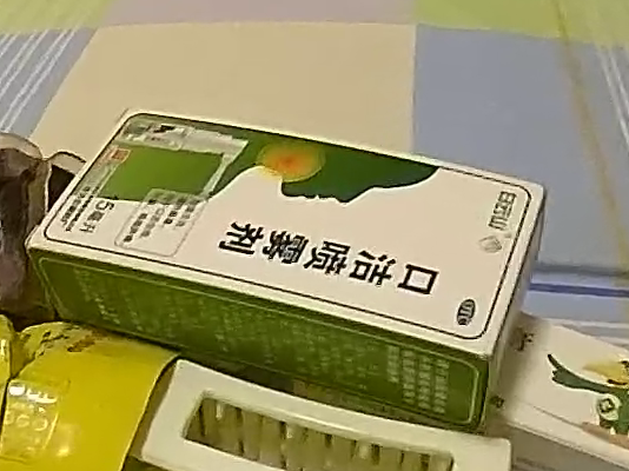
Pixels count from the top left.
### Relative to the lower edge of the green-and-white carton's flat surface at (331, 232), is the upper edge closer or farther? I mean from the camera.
Farther

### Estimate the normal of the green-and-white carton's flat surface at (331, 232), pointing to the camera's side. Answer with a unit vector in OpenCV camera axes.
x=-0.07, y=-0.69, z=-0.72

